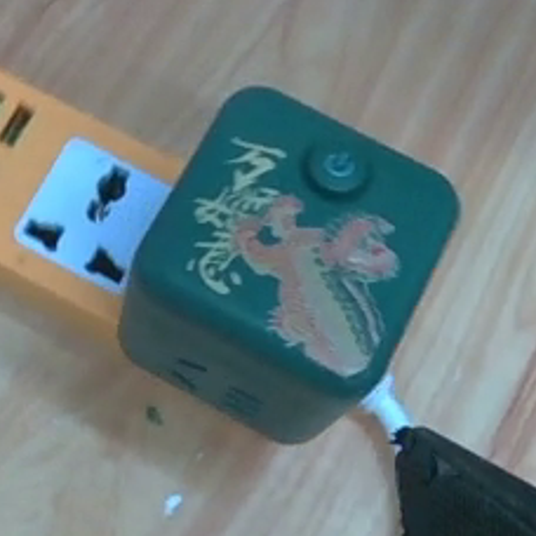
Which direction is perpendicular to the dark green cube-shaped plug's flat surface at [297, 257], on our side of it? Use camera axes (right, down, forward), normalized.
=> [0.19, -0.35, -0.92]
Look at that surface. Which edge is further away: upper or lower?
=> The upper edge.
